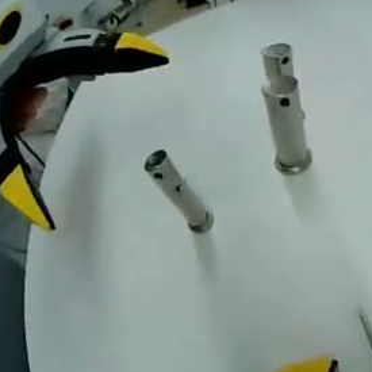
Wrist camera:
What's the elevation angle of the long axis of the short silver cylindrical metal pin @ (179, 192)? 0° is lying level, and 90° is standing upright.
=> 88 degrees
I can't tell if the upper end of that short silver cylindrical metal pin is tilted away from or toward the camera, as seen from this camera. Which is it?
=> toward the camera
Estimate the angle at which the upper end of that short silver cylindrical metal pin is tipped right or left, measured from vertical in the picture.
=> 39 degrees left
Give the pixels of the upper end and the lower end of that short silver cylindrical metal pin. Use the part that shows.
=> (150, 154) and (209, 228)
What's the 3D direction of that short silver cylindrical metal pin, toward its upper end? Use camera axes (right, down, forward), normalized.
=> [-0.43, -0.54, -0.72]
